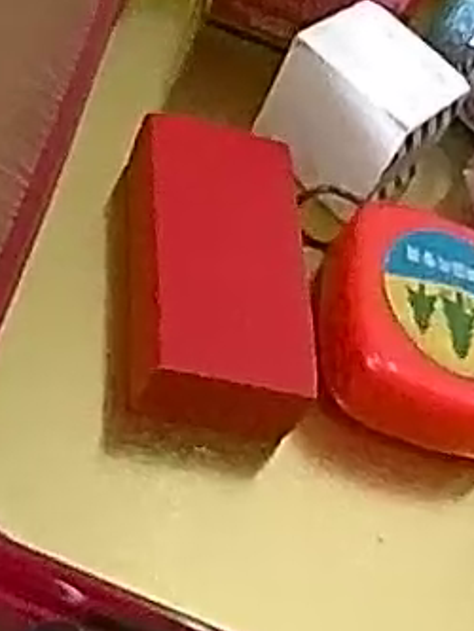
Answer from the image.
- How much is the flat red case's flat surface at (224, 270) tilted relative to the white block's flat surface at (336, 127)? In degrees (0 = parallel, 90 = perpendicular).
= 82 degrees.
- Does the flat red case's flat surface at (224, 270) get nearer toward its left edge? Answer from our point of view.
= Yes.
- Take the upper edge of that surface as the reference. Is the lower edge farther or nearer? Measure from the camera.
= Nearer.
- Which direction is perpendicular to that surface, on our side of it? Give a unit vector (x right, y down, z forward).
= x=0.33, y=-0.53, z=-0.78
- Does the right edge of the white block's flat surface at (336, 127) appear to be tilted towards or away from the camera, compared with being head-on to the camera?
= Towards.
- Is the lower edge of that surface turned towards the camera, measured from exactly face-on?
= No.
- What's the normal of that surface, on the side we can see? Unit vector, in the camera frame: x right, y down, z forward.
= x=-0.56, y=0.43, z=-0.70
